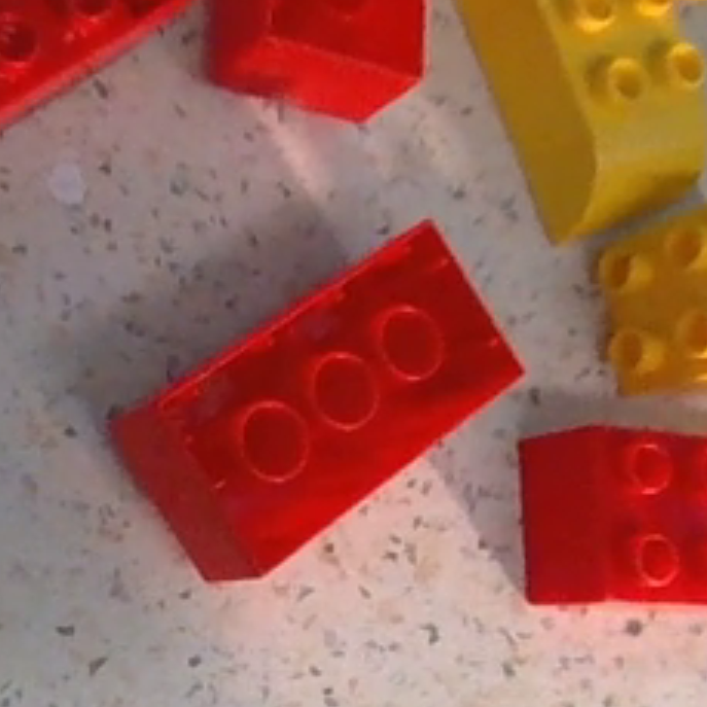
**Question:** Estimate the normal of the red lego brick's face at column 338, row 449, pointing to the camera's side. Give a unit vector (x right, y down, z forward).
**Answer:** [0.47, -0.35, -0.81]

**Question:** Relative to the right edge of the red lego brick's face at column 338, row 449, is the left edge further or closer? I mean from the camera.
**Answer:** Closer

